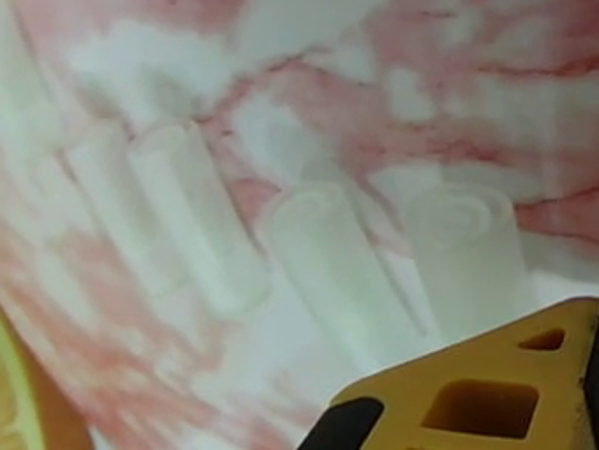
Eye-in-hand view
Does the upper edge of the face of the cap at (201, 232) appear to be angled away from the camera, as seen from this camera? No.
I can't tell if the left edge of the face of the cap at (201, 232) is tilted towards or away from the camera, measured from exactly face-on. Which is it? Away.
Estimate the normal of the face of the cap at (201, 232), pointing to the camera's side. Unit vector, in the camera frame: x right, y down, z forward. (-0.38, 0.64, -0.67)
